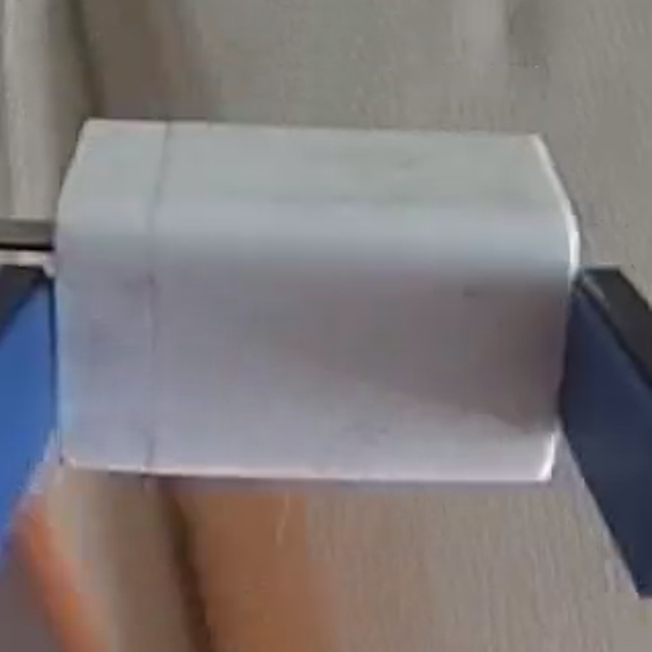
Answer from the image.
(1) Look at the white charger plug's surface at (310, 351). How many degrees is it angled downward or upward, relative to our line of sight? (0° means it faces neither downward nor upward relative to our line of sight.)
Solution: down by 26 degrees
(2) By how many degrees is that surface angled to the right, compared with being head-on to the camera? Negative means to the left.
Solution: 1
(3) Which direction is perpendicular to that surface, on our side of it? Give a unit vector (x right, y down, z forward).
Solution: (0.02, 0.42, -0.91)
